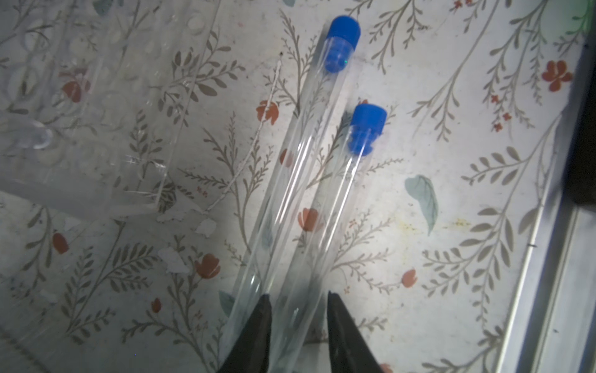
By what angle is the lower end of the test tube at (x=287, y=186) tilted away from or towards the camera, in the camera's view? Towards by 1 degree.
